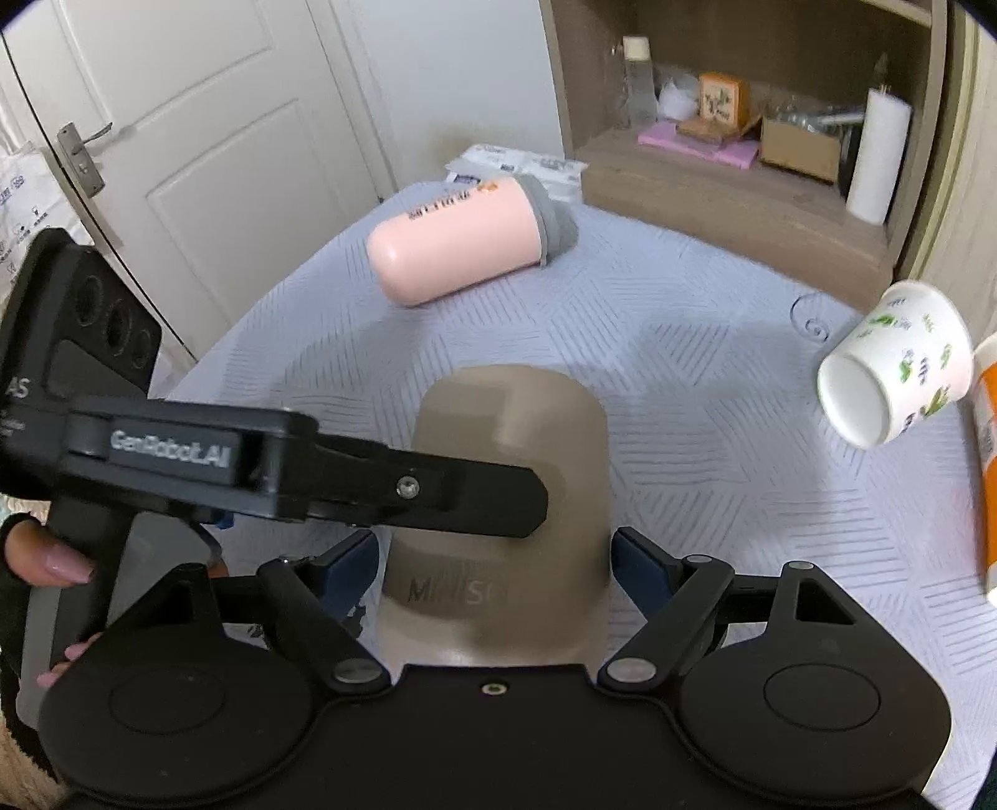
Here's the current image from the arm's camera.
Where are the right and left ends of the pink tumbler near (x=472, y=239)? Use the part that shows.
(x=571, y=205) and (x=375, y=279)
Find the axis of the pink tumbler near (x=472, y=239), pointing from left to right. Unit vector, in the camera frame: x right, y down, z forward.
(0.93, -0.37, -0.01)
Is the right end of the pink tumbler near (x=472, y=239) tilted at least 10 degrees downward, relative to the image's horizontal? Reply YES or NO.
NO
